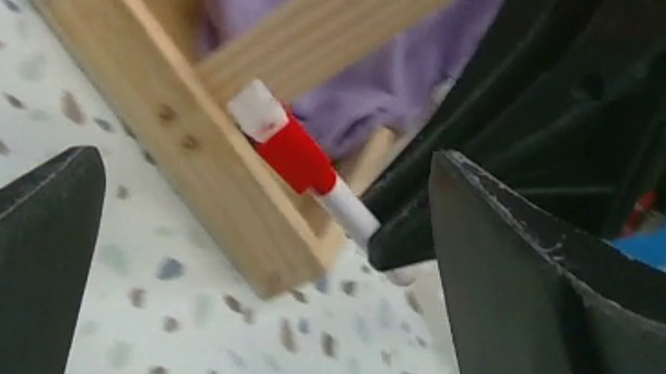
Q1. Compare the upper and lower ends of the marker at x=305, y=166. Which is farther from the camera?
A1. lower

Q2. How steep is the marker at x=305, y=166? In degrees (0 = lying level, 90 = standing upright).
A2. 17°

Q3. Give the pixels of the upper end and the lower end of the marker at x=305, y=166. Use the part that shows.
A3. x=237, y=94 and x=375, y=240

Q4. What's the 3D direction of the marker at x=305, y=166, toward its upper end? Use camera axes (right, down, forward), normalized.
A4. [-0.38, -0.41, -0.83]

